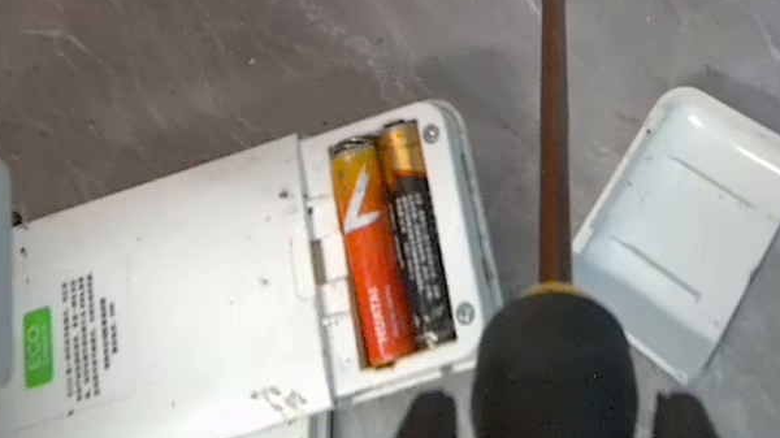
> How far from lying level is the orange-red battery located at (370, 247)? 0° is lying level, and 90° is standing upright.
8°
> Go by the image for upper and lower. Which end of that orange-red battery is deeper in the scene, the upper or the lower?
Upper
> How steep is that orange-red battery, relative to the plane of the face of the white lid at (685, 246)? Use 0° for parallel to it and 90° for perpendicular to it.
8°
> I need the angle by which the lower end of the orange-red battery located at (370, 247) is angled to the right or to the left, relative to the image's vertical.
10° right
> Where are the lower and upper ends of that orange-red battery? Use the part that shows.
(391, 364) and (350, 138)
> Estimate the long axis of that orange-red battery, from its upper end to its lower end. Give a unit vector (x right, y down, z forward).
x=0.22, y=0.96, z=-0.19
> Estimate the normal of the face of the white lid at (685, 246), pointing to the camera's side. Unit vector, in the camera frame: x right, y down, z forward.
x=-0.38, y=-0.23, z=-0.89
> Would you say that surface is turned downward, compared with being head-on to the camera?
No
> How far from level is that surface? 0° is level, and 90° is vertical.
0°
